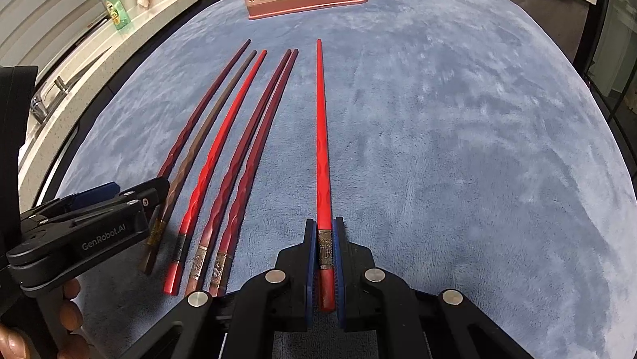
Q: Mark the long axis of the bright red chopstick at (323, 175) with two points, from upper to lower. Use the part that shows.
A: (319, 39) and (327, 311)
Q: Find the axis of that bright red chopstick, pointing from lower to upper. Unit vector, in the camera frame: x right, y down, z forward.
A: (-0.01, -0.84, 0.54)
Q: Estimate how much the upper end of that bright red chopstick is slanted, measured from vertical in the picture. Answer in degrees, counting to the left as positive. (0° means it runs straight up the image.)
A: 2
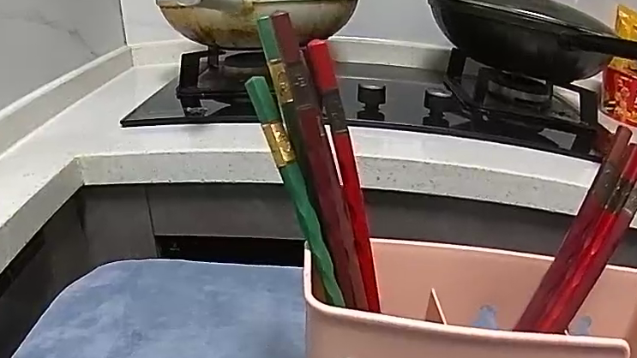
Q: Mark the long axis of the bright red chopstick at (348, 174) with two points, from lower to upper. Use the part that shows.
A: (374, 312) and (315, 39)
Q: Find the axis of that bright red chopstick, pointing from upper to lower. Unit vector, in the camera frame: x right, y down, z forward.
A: (0.21, 0.93, 0.30)
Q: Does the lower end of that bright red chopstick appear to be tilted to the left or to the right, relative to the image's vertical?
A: to the right
